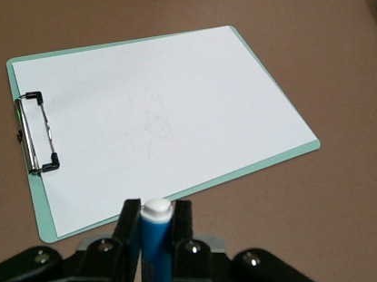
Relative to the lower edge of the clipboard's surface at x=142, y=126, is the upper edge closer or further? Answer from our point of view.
further
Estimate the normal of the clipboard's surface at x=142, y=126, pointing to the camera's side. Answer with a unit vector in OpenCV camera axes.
x=0.20, y=-0.54, z=-0.82
